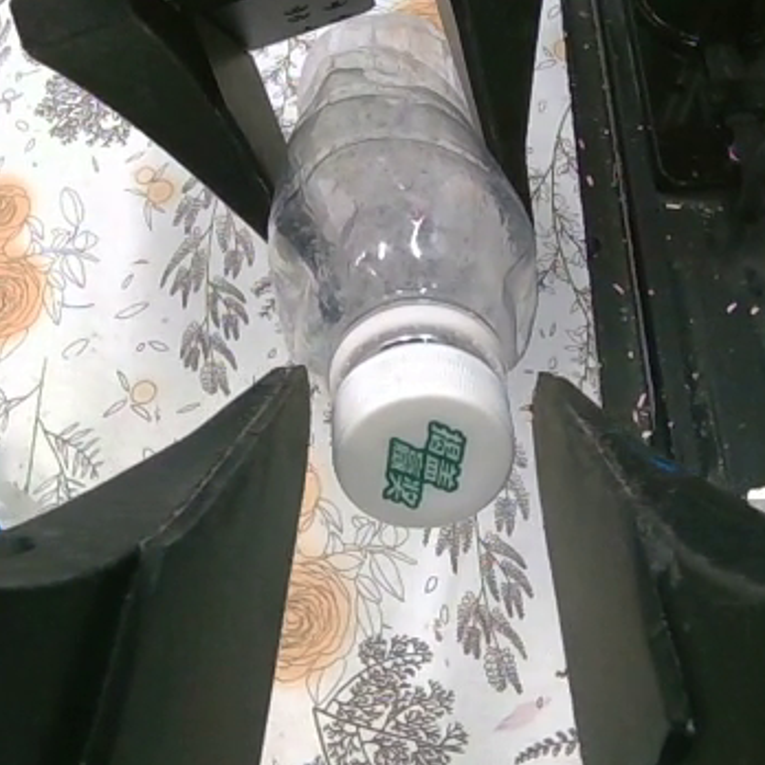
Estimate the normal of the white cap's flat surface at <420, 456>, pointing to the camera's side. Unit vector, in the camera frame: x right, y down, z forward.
x=-0.02, y=0.51, z=-0.86

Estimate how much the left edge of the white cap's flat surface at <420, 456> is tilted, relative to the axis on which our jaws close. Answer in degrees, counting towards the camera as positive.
2

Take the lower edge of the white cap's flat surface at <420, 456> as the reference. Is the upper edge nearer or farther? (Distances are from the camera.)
nearer

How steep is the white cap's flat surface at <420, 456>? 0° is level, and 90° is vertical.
53 degrees

